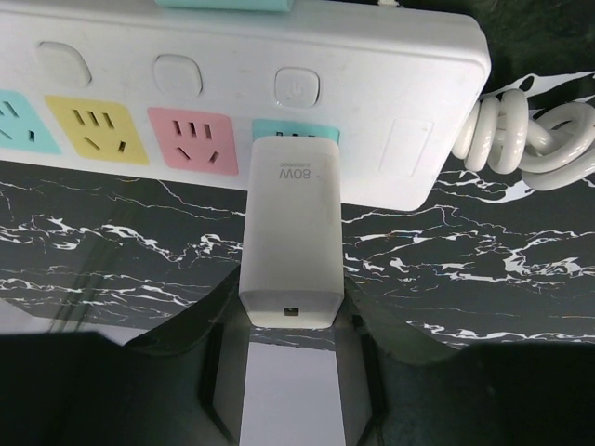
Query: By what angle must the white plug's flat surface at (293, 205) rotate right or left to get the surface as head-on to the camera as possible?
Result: Turn it left by 1 degree
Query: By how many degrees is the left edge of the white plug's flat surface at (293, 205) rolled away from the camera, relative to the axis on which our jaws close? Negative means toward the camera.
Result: -1
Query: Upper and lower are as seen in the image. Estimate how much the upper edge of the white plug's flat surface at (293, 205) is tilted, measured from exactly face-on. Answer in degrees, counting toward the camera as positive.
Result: -28
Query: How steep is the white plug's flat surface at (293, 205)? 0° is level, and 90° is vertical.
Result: 80 degrees
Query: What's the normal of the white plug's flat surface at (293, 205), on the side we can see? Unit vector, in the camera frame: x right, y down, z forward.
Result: (0.02, -0.43, -0.90)
